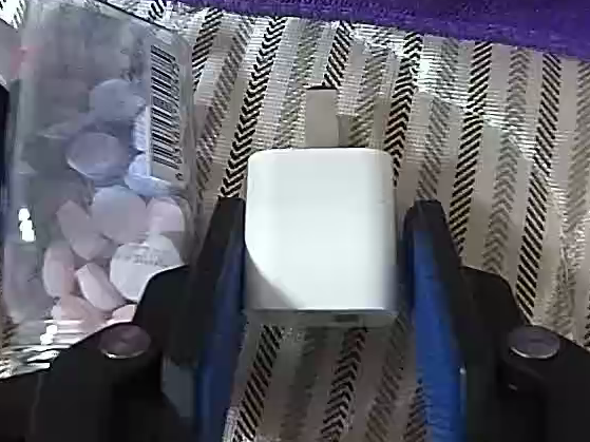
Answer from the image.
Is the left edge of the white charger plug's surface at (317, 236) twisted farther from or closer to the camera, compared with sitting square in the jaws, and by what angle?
Farther by 3 degrees.
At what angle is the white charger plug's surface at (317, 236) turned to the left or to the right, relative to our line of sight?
Left by 3 degrees.
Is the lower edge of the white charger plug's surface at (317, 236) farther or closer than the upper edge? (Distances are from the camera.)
Closer.
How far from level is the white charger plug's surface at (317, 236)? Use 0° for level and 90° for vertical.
1 degree.
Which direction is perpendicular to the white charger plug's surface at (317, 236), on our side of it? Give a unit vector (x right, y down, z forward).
x=-0.09, y=-0.22, z=-0.97
